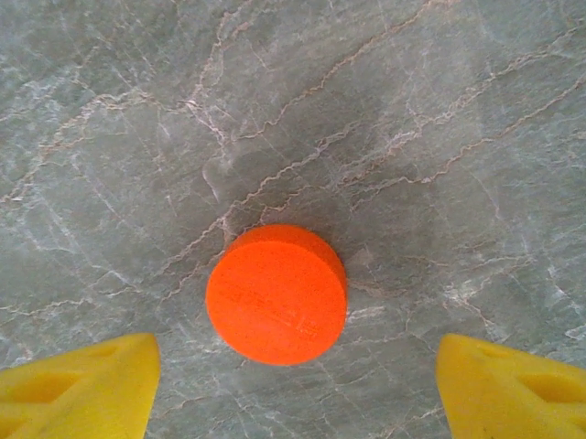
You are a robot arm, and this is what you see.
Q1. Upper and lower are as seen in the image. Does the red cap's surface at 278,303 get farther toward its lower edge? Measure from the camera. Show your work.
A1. Normal (right, down, forward): (-0.13, 0.28, -0.95)
Result: Yes

